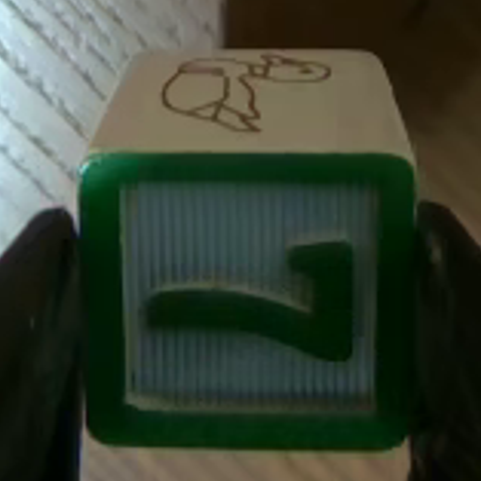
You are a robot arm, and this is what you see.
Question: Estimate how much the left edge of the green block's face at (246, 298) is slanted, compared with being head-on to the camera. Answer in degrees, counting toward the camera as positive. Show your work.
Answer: Normal (right, down, forward): [-0.03, 0.37, -0.93]
Result: -2

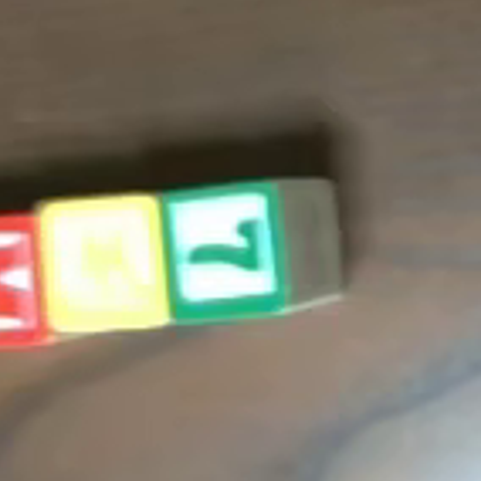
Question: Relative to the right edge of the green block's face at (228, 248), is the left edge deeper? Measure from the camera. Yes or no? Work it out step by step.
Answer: Normal (right, down, forward): [-0.47, 0.04, -0.88]
Result: Yes.

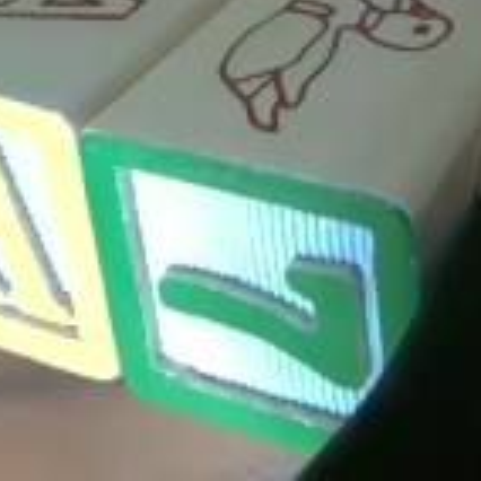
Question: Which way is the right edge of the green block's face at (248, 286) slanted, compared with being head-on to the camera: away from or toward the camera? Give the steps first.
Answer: Normal (right, down, forward): [-0.50, 0.53, -0.68]
Result: Toward.

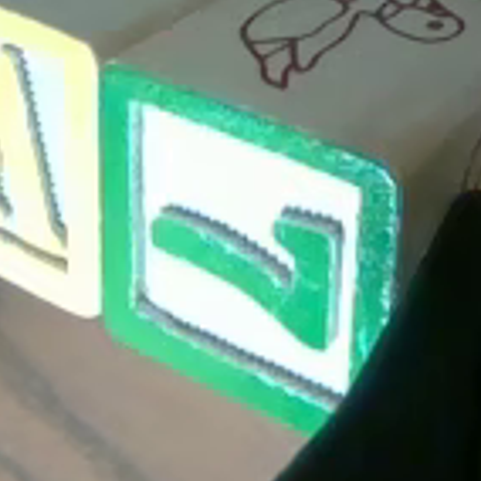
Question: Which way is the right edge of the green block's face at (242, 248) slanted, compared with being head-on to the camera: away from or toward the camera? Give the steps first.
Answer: Normal (right, down, forward): [-0.58, 0.46, -0.68]
Result: Toward.

